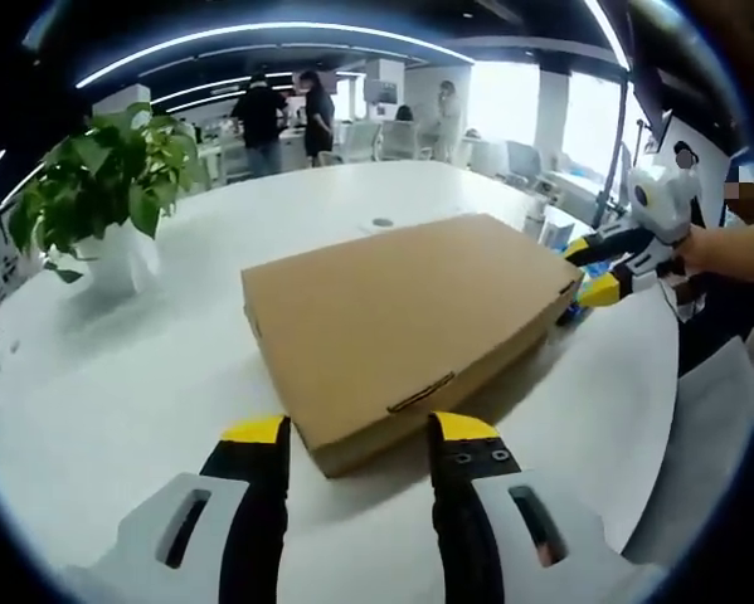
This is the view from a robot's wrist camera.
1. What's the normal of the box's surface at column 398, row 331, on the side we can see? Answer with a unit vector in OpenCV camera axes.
x=0.05, y=-0.76, z=-0.65
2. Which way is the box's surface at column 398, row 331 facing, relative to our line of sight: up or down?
Up.
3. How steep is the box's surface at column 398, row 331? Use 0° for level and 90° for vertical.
1°.
